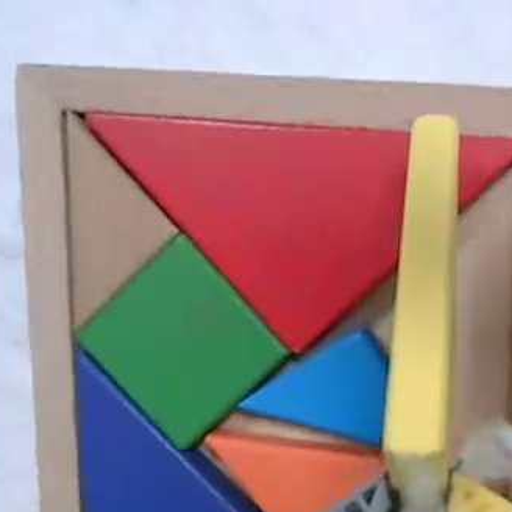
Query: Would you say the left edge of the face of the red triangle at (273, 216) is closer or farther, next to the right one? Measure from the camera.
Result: Farther.
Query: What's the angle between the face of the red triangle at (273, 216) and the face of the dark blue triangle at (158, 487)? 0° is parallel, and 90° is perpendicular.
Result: 4 deg.
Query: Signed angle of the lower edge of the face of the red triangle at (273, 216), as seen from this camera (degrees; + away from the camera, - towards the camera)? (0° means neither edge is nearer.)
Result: -4
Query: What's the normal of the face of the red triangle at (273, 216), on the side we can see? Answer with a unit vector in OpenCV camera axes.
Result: x=-0.31, y=-0.02, z=-0.95
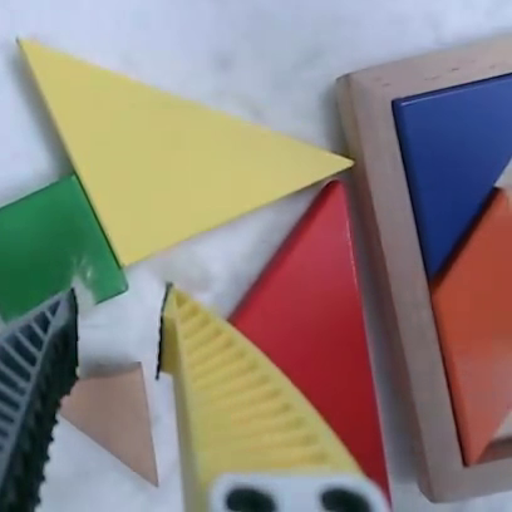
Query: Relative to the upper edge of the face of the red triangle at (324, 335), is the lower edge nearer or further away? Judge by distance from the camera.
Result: Further away.
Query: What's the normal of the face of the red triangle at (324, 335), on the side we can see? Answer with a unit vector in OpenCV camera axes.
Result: x=0.22, y=0.11, z=-0.97
